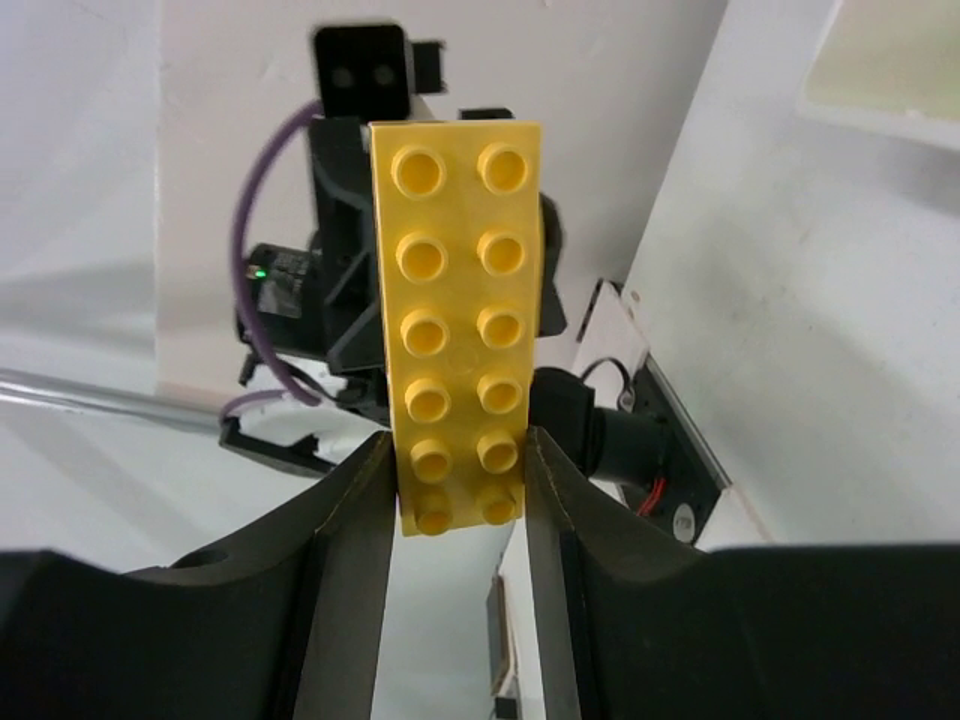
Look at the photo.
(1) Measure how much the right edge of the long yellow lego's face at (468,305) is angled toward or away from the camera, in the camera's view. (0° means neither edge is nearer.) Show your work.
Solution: Normal (right, down, forward): [0.14, 0.40, -0.91]
Result: away from the camera by 7°
